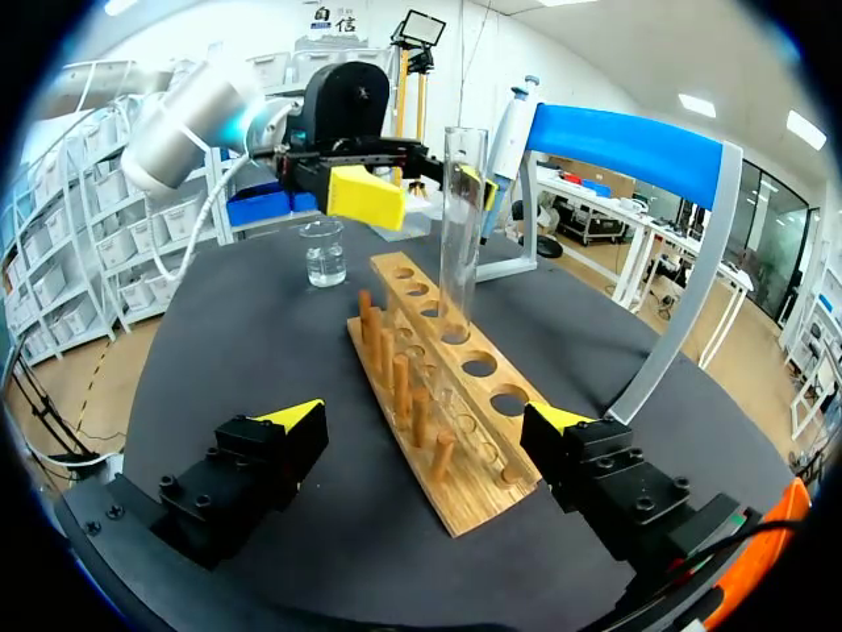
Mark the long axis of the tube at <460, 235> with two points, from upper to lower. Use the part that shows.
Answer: <466, 128> and <452, 343>
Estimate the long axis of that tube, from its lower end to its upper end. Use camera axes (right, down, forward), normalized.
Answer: [-0.01, -0.77, -0.64]
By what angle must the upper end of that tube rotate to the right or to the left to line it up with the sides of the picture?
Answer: turn it left by 4°
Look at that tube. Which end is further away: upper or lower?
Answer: lower
